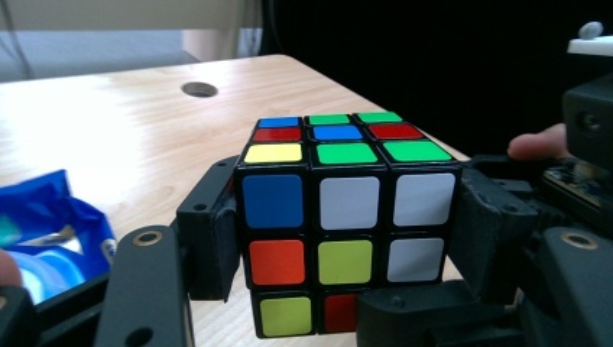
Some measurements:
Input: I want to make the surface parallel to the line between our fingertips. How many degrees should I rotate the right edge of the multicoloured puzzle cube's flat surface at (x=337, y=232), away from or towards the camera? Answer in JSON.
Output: {"turn": "towards", "degrees": 1}
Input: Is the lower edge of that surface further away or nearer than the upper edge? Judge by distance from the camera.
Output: Further away.
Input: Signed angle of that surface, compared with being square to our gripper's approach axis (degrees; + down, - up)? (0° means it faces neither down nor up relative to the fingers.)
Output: 0
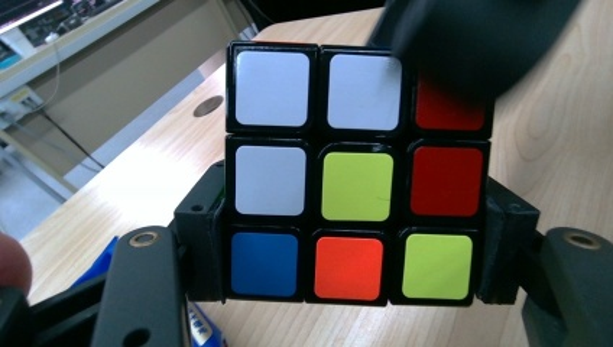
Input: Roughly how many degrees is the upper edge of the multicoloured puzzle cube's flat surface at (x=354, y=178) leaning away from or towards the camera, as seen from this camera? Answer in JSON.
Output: {"direction": "towards", "degrees": 7}
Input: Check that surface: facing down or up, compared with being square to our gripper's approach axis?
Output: Up.
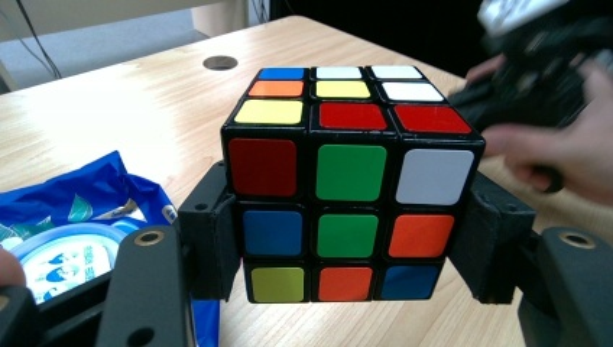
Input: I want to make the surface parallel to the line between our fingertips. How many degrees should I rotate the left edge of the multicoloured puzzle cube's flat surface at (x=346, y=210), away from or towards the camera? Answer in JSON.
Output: {"turn": "towards", "degrees": 1}
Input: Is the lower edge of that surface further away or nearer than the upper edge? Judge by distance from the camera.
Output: Further away.
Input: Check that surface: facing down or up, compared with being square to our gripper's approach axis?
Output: Down.
